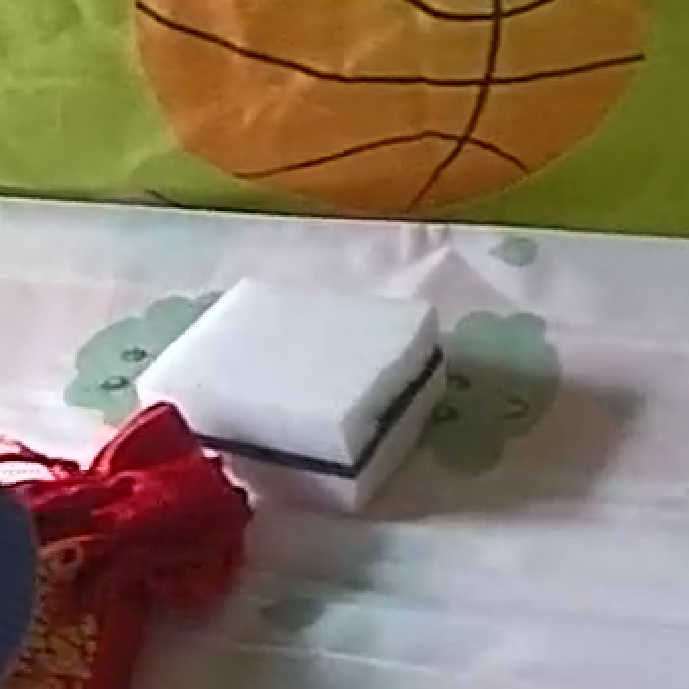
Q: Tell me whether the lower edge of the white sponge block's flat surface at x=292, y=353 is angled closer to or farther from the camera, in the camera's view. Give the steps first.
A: Normal (right, down, forward): x=-0.13, y=-0.82, z=-0.56
Result: closer
